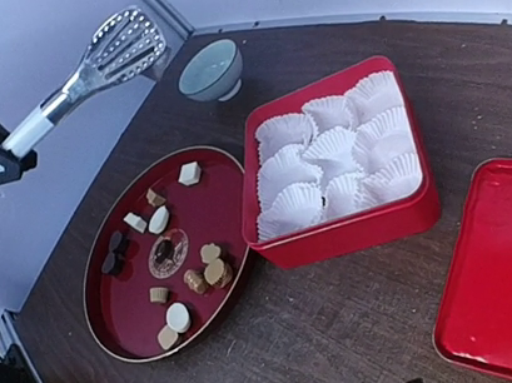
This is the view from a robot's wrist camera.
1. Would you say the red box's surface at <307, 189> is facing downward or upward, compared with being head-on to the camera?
up
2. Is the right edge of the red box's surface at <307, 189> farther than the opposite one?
no
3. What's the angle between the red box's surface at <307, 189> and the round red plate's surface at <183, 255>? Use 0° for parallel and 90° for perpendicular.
2 deg
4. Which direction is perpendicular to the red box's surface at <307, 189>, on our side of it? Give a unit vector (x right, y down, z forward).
x=-0.52, y=-0.47, z=-0.71
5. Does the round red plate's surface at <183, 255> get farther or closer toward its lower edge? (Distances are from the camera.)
closer
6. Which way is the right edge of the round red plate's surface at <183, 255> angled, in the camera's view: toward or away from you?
toward
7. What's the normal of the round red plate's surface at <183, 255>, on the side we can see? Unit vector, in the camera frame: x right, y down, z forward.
x=-0.55, y=-0.47, z=-0.69
